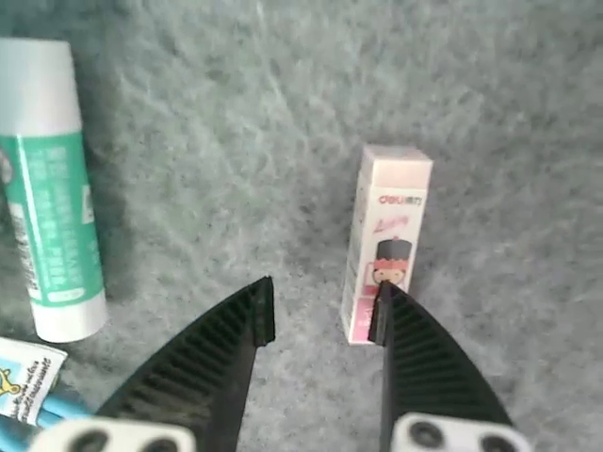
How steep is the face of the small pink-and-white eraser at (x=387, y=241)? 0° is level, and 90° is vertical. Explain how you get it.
Normal (right, down, forward): [0.01, 0.40, -0.92]
Up: [-0.01, 0.35, -0.94]
Result: 3°
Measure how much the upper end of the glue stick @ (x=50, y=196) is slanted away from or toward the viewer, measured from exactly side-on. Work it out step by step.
Ends: upper (x=30, y=38); lower (x=72, y=342)
Axis, lower to upper (right, down, forward): [0.09, -0.92, -0.39]
Result: toward by 21°
